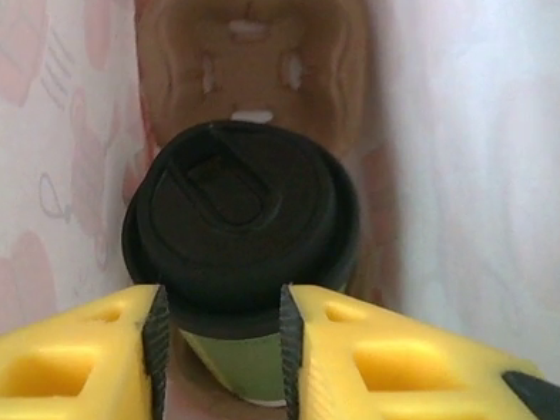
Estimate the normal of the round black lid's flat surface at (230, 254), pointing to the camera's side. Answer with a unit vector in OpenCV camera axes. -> (0.02, -0.35, -0.94)
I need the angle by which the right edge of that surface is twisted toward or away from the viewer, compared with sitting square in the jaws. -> 4° toward the viewer.
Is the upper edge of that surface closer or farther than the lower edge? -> Farther.
